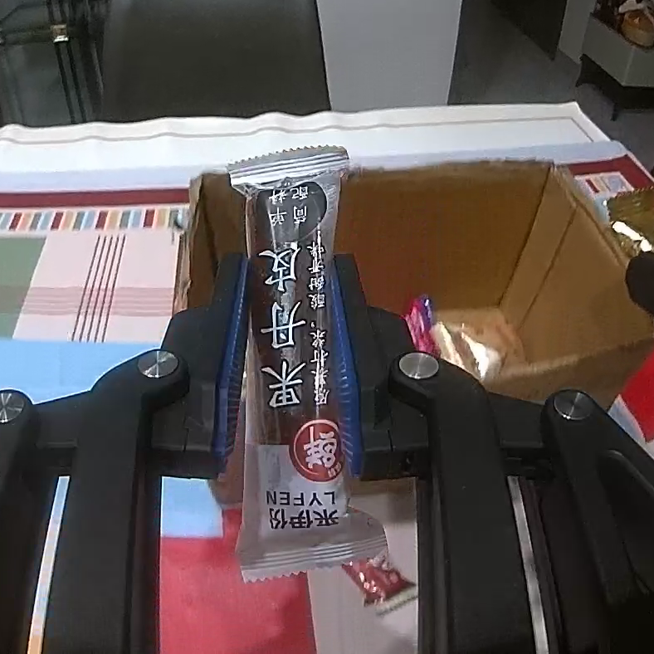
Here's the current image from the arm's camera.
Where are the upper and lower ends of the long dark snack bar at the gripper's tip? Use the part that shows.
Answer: (290, 148) and (295, 579)
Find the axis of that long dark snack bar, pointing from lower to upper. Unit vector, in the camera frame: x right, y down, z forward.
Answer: [-0.04, -0.98, 0.19]
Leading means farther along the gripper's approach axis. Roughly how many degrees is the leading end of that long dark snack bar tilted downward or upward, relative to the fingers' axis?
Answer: up by 42 degrees
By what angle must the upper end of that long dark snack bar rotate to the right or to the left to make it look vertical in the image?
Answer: turn it right by 1 degree
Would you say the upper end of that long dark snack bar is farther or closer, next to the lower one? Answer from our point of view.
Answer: farther
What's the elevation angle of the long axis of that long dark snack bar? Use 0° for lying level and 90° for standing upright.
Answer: 25 degrees
